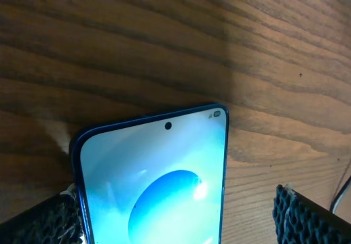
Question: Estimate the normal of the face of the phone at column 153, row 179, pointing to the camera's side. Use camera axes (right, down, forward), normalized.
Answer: [0.50, 0.23, -0.83]

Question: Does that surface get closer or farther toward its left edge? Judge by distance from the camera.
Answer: closer

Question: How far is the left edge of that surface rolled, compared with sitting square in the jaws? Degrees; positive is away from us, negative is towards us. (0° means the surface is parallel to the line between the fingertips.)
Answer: -32

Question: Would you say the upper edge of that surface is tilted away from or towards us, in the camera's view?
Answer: towards us

